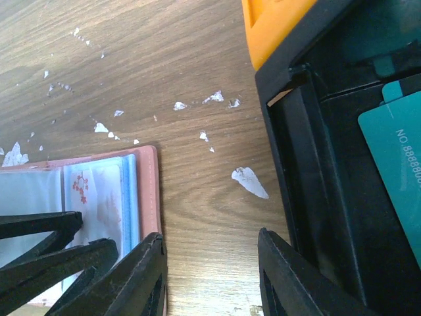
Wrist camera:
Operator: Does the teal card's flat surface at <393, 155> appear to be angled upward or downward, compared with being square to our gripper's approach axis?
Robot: Up.
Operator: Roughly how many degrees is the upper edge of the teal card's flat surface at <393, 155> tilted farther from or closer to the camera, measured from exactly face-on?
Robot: 3 degrees farther.
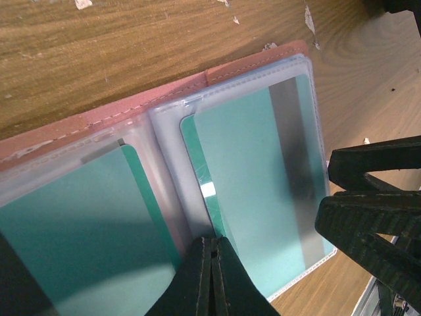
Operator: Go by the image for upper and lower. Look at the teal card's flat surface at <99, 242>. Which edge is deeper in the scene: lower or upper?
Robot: Lower.
